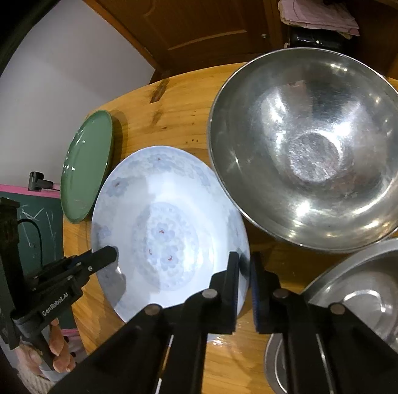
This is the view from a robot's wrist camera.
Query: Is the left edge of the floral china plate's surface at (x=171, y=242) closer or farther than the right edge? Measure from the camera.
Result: Farther
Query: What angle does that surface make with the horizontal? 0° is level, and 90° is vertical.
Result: 2°
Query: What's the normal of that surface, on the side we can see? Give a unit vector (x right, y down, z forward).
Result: [-0.45, -0.11, -0.89]
